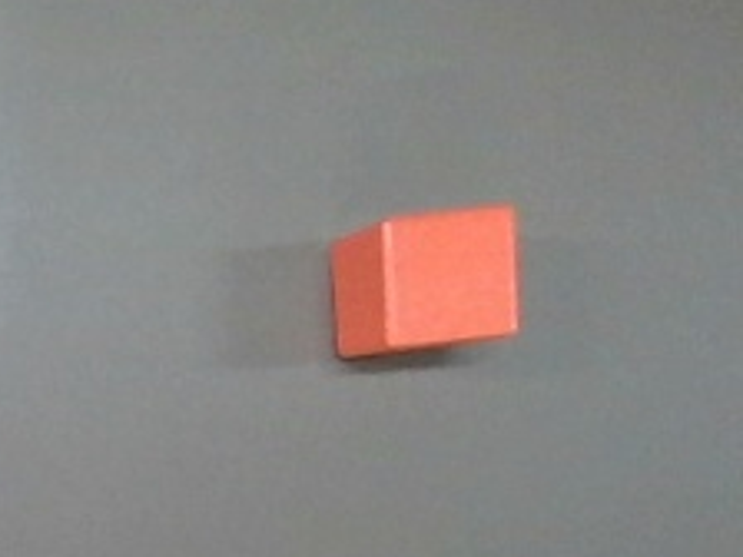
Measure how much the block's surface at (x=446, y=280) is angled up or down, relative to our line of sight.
3° up.
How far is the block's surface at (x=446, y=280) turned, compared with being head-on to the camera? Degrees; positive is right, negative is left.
21
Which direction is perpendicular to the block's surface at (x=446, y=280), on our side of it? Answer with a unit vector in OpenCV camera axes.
(0.31, -0.05, -0.95)
